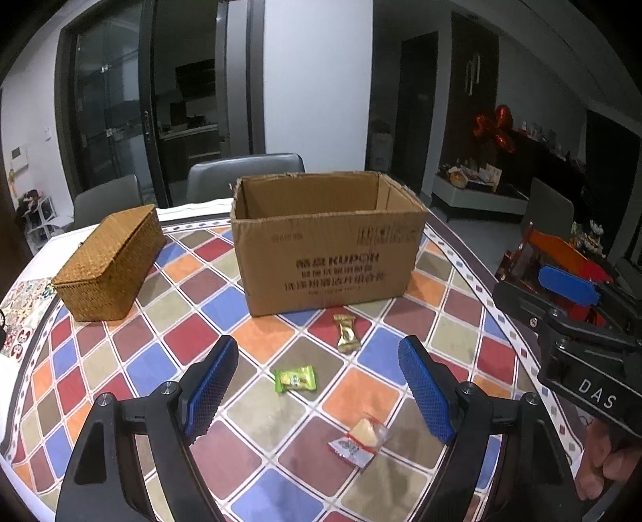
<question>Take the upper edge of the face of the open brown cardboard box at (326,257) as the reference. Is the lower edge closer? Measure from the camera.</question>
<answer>No.</answer>
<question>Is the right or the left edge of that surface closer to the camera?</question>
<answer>Left.</answer>
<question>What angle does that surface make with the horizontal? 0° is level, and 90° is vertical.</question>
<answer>88°.</answer>
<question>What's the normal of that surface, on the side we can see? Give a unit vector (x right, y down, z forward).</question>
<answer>(0.20, 0.62, -0.76)</answer>
